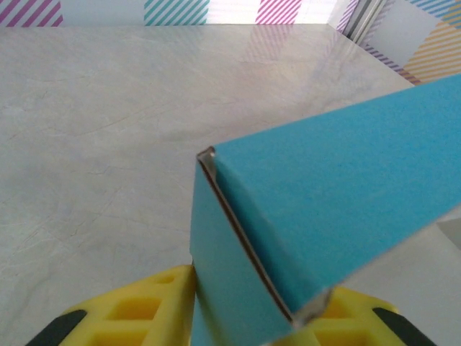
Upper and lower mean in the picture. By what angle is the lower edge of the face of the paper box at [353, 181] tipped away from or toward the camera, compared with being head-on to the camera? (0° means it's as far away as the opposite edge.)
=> 45 degrees toward
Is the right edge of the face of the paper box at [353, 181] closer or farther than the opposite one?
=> Farther
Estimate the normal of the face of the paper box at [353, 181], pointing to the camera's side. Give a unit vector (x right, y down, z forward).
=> (0.08, -0.67, -0.74)
